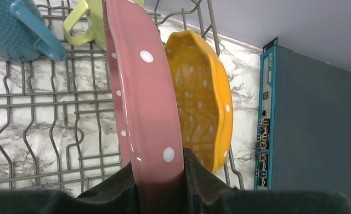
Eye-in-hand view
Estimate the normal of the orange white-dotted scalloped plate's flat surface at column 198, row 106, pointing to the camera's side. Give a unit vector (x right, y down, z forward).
(-0.94, 0.05, -0.34)
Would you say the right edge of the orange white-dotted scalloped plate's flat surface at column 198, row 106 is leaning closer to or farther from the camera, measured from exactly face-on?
closer
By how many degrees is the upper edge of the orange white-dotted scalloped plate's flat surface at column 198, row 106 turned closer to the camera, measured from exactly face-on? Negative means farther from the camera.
5
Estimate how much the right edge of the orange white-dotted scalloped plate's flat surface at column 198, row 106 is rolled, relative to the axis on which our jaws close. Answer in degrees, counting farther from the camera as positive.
-69
